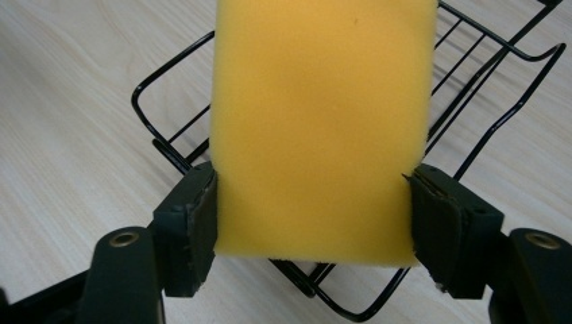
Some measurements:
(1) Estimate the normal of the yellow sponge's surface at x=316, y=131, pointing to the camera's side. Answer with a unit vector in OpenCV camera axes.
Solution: x=-0.04, y=0.08, z=-1.00
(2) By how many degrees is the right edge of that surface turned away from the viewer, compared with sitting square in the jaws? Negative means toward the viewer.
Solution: -3
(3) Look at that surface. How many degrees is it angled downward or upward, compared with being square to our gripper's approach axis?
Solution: Upward by 13 degrees
